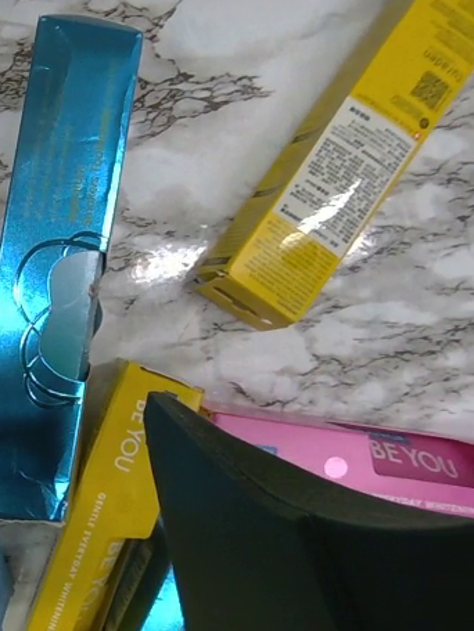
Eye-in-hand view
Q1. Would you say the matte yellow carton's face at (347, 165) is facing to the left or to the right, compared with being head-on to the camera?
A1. to the right

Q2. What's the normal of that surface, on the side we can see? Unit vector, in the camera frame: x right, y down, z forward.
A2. (0.35, 0.00, -0.94)

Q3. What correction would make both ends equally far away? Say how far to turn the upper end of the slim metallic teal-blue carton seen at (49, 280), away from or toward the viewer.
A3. turn it toward the viewer by 6°

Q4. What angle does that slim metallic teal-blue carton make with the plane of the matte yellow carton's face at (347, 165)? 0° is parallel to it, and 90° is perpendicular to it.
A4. 1°

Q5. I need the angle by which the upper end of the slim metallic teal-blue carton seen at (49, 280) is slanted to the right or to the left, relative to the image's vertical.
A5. to the right by 9°

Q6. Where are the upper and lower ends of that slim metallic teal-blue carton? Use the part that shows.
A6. (91, 18) and (9, 519)

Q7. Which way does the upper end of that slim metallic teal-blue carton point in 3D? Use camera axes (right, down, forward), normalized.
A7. (0.15, -0.99, 0.08)

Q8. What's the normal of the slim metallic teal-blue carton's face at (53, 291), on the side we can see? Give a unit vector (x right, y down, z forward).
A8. (0.36, -0.02, -0.93)

